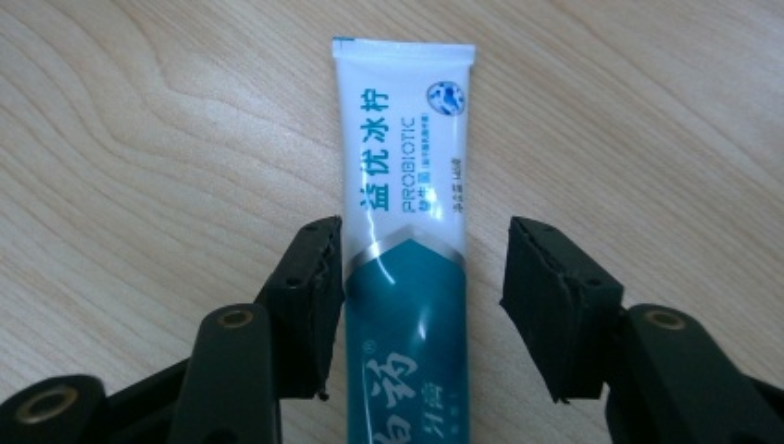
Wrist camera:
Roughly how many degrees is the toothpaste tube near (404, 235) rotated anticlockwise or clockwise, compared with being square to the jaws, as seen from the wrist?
1 degree anticlockwise
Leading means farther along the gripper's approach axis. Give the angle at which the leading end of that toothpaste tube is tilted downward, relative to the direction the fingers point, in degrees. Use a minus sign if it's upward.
-58
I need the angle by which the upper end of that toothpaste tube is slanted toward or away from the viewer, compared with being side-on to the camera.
15 degrees away
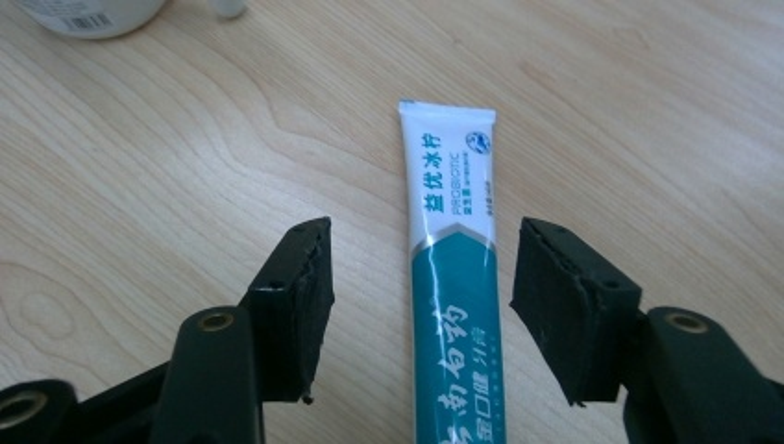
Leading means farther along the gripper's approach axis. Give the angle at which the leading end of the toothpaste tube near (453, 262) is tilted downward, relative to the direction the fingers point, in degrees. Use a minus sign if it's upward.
-49
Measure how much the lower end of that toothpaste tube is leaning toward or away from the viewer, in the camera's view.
21 degrees toward
